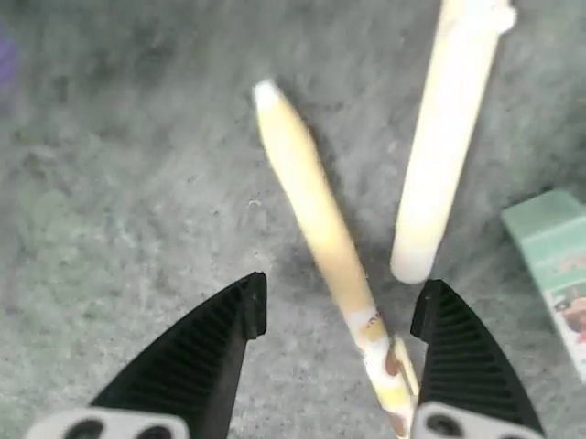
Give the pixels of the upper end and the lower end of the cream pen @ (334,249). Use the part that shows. (260,81) and (416,435)
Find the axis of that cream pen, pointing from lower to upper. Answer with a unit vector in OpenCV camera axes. [-0.39, -0.84, -0.38]
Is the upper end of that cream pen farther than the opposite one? no
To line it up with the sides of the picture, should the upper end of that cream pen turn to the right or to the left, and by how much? turn it 24 deg to the right
